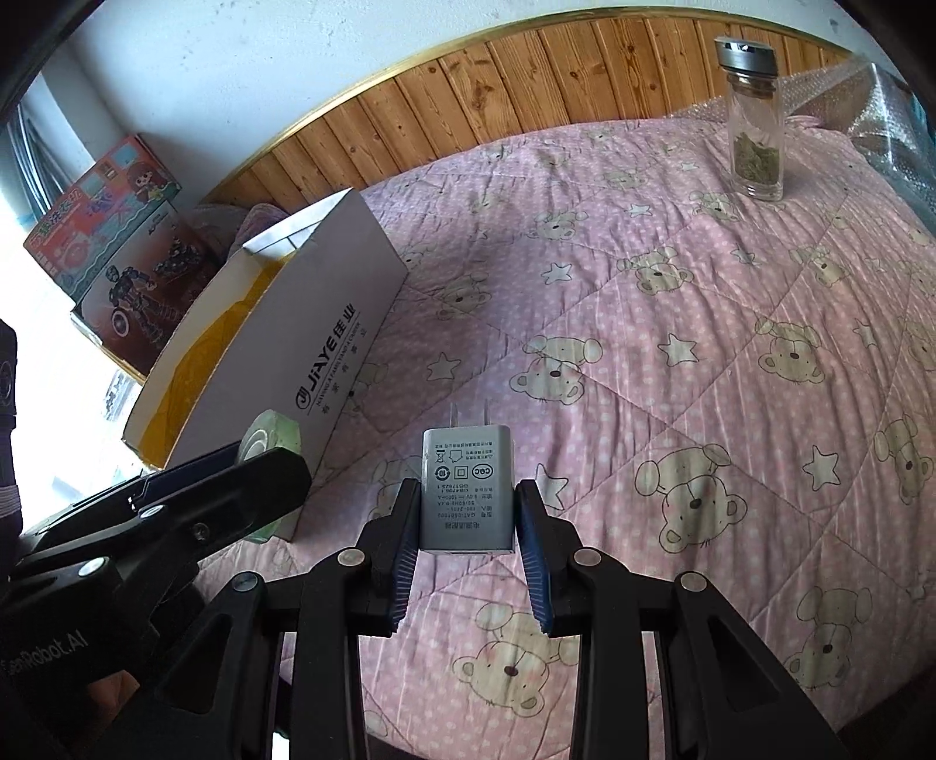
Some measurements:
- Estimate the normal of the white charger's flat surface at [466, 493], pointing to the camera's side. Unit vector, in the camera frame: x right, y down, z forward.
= x=-0.23, y=-0.48, z=-0.85
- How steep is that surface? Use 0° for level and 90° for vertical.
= 11 degrees.
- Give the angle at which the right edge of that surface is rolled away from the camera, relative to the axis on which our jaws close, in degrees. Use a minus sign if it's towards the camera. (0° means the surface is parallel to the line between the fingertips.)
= -14
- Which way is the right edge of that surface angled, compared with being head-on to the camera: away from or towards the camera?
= Towards.
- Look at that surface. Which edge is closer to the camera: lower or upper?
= Lower.
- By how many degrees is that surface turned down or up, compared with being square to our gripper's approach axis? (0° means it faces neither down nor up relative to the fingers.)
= Up by 42 degrees.
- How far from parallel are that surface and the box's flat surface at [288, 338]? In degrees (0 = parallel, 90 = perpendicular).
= 81 degrees.
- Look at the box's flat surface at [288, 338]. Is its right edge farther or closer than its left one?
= Farther.
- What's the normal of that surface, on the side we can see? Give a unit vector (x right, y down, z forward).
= x=0.90, y=-0.01, z=-0.43
